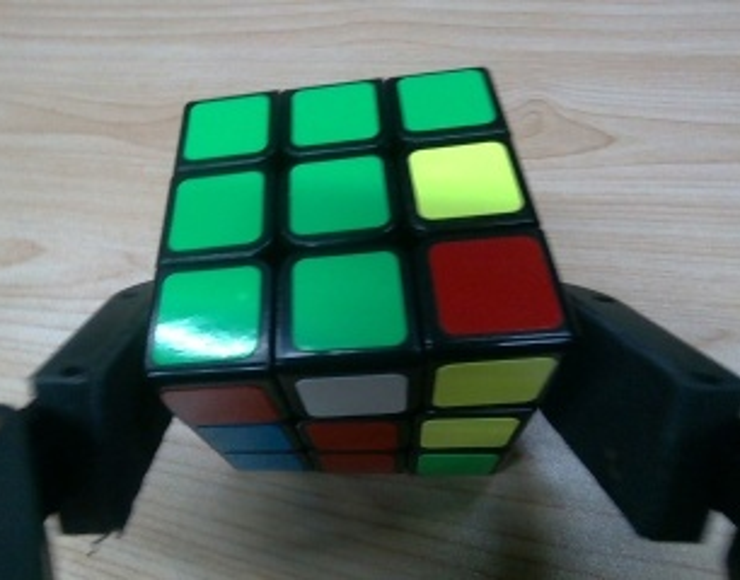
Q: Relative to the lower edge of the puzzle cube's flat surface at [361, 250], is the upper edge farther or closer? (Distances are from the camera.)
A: Farther
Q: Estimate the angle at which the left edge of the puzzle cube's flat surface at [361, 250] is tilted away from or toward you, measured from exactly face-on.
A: 5 degrees away
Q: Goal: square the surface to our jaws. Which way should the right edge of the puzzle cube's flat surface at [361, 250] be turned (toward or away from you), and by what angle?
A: Turn it 10 degrees away from me
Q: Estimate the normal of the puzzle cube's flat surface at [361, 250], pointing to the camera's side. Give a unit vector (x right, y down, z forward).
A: [-0.05, -0.51, -0.86]
